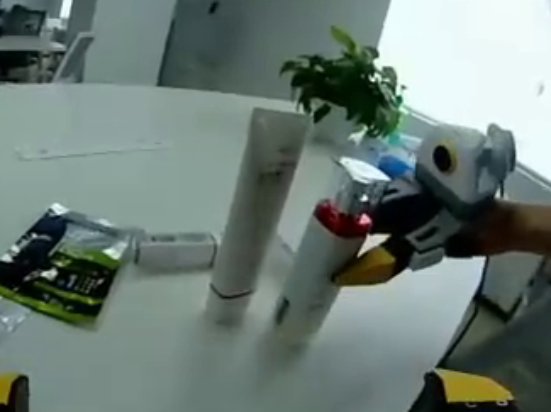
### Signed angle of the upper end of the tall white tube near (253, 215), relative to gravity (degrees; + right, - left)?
1

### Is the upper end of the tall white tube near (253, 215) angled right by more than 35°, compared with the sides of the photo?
no

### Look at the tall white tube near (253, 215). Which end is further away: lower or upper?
the lower end

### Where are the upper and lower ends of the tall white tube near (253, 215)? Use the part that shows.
(287, 109) and (218, 321)

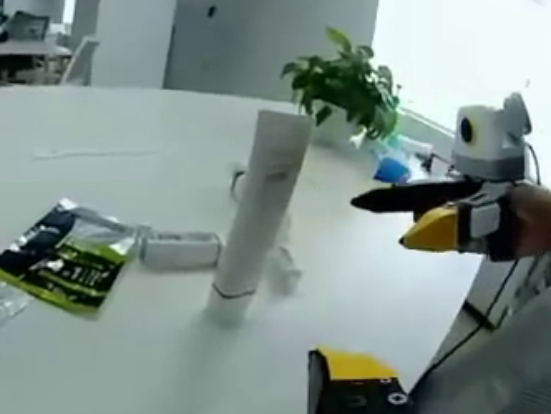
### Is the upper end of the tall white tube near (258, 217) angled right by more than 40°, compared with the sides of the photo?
no

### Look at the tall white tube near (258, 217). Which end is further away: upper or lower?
the lower end

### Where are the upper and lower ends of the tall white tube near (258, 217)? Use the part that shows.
(290, 111) and (218, 321)

